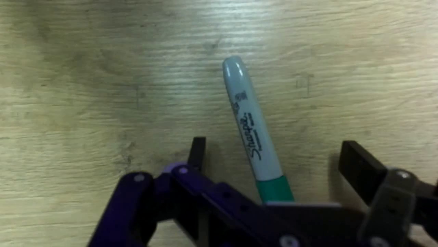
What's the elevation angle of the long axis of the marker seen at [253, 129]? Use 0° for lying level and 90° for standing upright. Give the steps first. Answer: Ends: lower [278, 205]; upper [229, 57]
Axis, upper to lower (right, down, forward): x=0.31, y=0.95, z=-0.03
Up: x=-0.04, y=0.03, z=-1.00
Result: 3 deg
